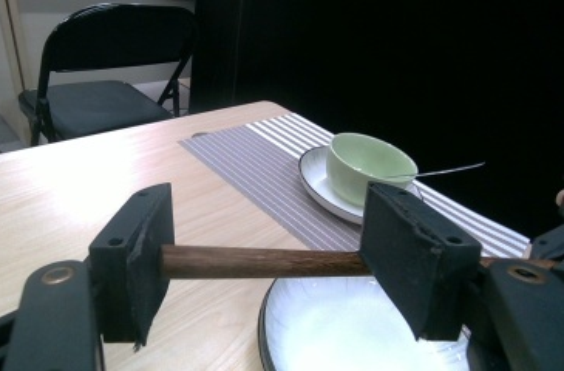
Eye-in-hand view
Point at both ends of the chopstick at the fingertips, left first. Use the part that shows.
(161, 263) and (371, 266)

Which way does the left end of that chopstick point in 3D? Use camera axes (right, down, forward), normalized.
[-0.92, -0.08, -0.38]

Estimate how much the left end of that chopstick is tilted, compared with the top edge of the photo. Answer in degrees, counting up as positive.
1

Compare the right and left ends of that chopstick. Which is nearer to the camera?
left

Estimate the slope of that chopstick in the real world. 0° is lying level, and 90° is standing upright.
2 degrees

